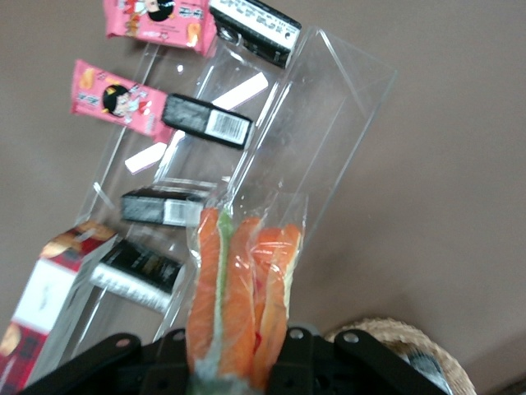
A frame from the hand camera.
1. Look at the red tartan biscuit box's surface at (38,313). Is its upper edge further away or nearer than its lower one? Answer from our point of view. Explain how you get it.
Normal (right, down, forward): x=0.00, y=0.18, z=-0.98
Result: Nearer
